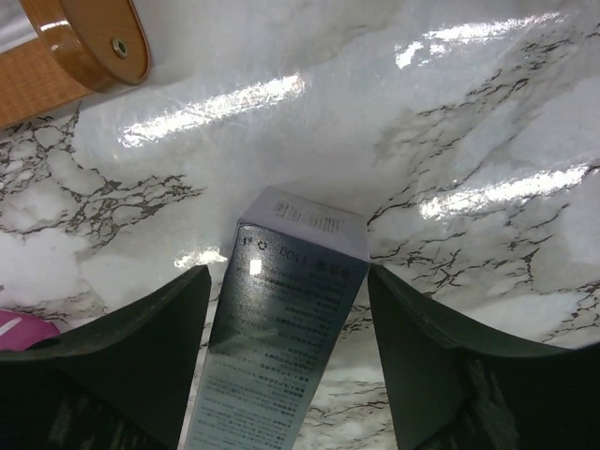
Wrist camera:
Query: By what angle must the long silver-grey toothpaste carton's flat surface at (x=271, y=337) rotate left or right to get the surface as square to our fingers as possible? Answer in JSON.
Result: {"turn": "right", "degrees": 8}
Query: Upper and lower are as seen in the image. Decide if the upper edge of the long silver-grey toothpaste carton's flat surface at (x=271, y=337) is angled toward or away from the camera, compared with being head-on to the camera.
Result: Toward
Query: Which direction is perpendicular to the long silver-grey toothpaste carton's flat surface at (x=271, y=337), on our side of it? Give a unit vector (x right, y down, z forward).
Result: [-0.13, 0.36, -0.92]
